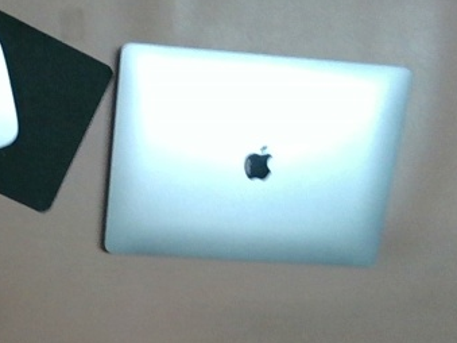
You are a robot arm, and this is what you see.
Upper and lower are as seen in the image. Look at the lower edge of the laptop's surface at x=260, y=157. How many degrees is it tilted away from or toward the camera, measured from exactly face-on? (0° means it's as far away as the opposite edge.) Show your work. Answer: Normal (right, down, forward): (0.37, 0.09, -0.93)
Result: away by 4 degrees
